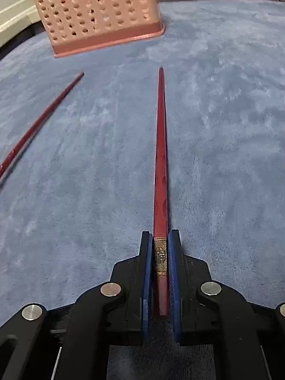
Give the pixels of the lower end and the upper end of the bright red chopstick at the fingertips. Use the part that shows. (160, 316) and (161, 67)
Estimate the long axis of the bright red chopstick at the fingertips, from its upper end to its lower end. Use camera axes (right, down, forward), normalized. x=-0.05, y=0.76, z=-0.64
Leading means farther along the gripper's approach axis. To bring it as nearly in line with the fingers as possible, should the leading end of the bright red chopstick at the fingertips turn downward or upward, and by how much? Turn it down by 32°.
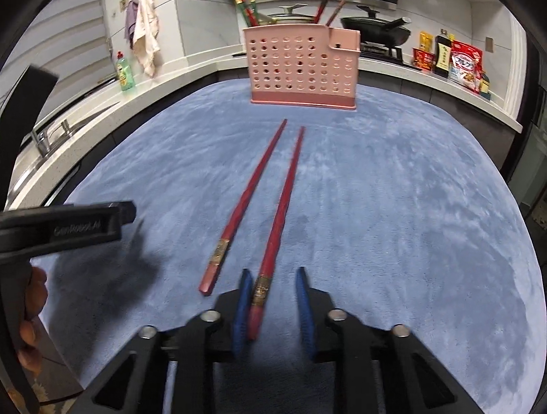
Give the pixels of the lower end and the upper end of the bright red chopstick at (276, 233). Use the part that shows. (249, 339) and (303, 126)
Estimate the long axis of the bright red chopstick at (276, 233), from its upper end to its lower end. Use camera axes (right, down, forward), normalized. x=-0.21, y=0.72, z=-0.66
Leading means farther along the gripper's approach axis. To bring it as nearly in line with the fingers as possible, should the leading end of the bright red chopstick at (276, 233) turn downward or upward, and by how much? Turn it down by 37°.
